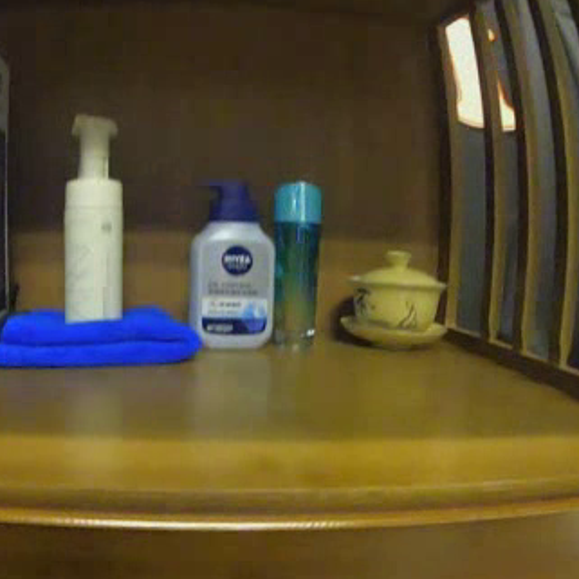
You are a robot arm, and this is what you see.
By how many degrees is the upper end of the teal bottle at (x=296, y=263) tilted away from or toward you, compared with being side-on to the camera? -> Toward me by 4 degrees
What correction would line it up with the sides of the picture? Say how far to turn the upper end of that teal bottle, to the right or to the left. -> Turn it to the left by 2 degrees
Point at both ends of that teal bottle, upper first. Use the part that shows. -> (x=298, y=180) and (x=291, y=346)
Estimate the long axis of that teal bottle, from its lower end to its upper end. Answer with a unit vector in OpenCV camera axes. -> (0.05, -0.99, -0.12)
